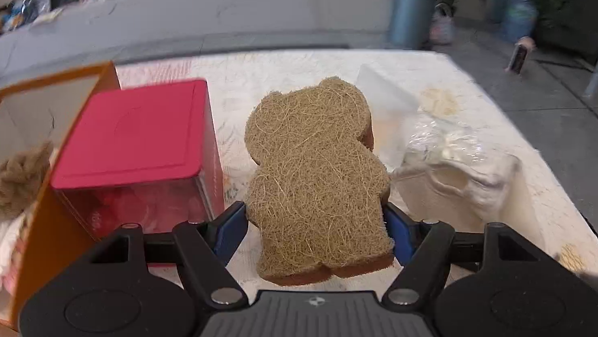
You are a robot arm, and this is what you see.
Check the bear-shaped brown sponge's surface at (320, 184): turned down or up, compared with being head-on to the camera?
Up.

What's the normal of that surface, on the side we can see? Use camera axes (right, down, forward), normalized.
[-0.17, -0.45, -0.88]

